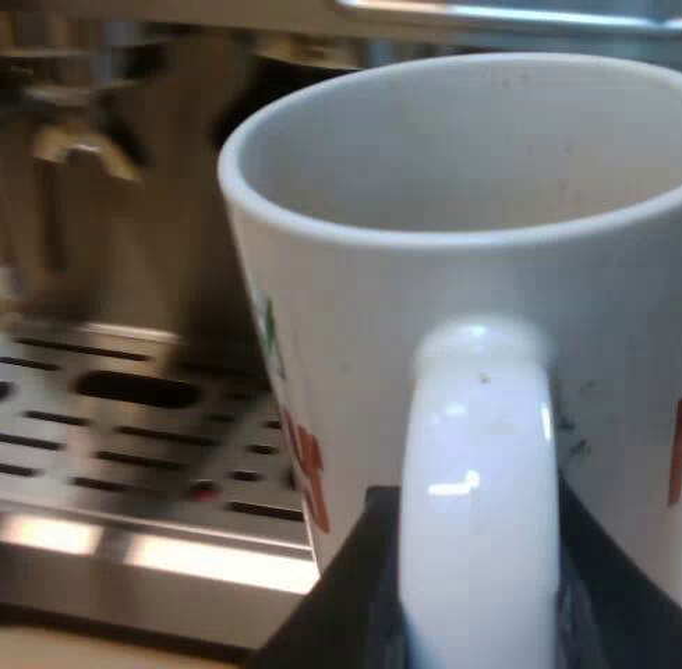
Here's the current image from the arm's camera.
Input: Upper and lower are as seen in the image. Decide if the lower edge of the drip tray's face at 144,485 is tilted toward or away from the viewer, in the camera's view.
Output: toward
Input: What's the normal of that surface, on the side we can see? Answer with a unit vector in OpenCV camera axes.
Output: (-0.03, -0.83, -0.56)
